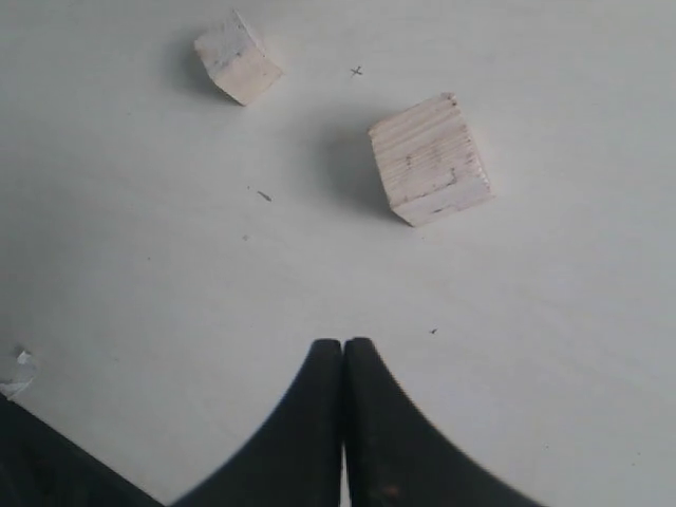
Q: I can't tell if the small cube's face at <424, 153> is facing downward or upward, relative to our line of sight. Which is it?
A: Upward
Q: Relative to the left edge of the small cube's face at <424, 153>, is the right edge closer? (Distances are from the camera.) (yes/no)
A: Yes
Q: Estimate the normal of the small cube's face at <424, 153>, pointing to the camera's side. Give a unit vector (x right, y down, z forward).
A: (-0.40, -0.16, -0.90)
